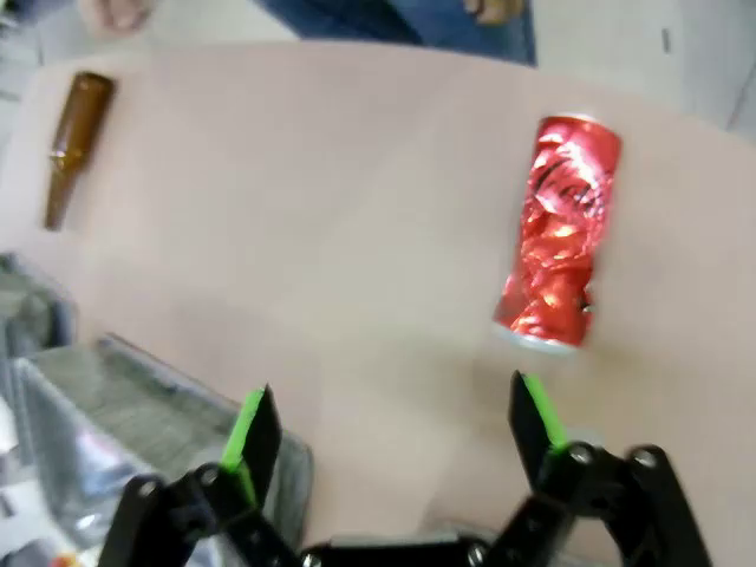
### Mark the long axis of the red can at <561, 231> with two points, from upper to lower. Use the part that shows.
<579, 115> and <534, 346>

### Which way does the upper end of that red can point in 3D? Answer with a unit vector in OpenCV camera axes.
x=0.20, y=-0.97, z=-0.10

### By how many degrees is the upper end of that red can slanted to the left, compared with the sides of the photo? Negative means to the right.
-11

